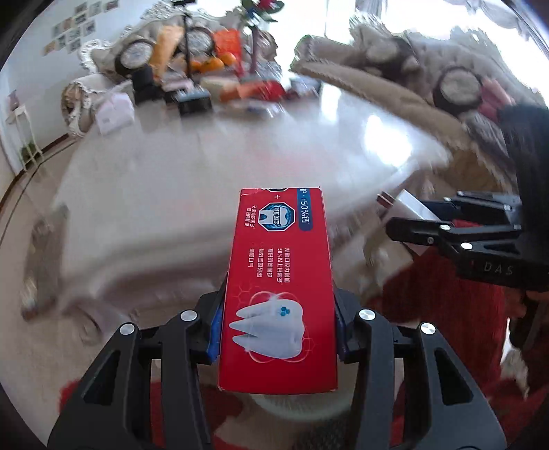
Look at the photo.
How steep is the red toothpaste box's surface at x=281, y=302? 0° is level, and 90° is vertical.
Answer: 7 degrees
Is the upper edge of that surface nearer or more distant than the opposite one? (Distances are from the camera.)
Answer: more distant
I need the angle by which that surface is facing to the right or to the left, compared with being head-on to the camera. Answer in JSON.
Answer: {"direction": "left", "degrees": 1}
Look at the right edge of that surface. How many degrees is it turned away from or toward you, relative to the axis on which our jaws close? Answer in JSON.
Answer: {"direction": "toward", "degrees": 3}
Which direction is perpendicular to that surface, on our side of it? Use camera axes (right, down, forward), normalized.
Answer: [-0.05, -0.57, -0.82]
